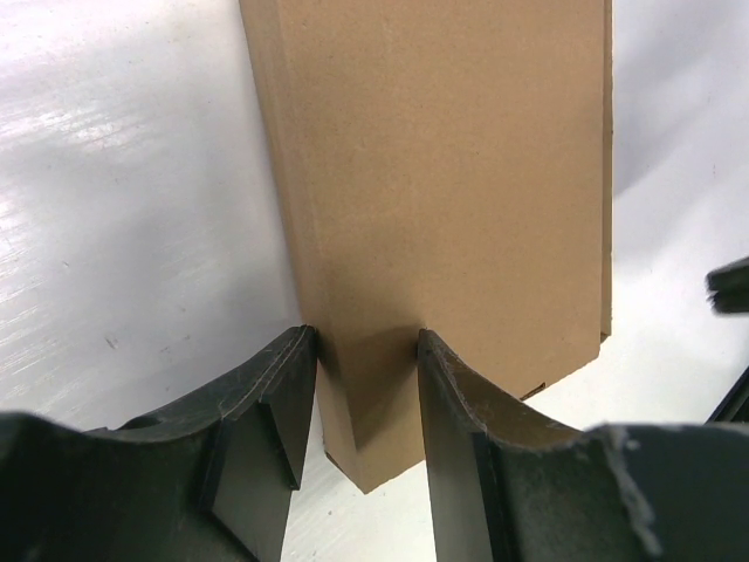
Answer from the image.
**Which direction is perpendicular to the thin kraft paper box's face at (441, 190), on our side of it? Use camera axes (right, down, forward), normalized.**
[0.51, 0.18, -0.84]

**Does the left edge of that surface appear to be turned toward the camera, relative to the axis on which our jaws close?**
yes

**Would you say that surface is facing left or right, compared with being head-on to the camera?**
right

